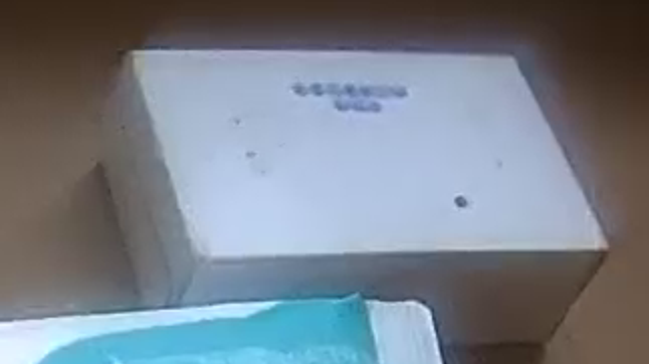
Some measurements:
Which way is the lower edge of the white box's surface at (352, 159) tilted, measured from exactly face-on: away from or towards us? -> towards us
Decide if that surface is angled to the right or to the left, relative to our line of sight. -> to the right
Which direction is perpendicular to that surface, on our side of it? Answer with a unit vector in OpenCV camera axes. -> x=0.26, y=-0.65, z=-0.71
